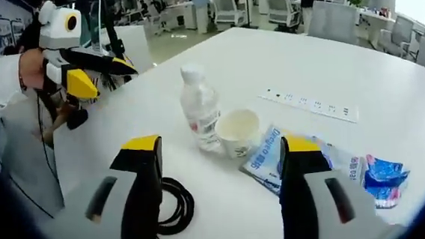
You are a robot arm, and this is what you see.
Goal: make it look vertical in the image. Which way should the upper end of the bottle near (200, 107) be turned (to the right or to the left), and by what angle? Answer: Turn it 13 degrees right
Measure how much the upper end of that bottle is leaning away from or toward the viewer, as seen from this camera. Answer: 35 degrees toward
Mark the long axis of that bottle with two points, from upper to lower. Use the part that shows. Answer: (191, 63) and (211, 151)
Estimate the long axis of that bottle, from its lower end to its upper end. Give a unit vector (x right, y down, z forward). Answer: [-0.15, -0.78, -0.60]
